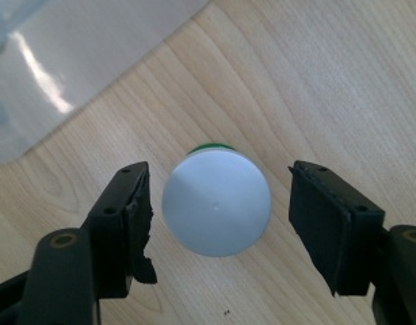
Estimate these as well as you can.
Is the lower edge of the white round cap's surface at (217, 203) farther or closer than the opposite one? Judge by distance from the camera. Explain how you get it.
Normal (right, down, forward): (0.01, 0.11, -0.99)
Result: farther
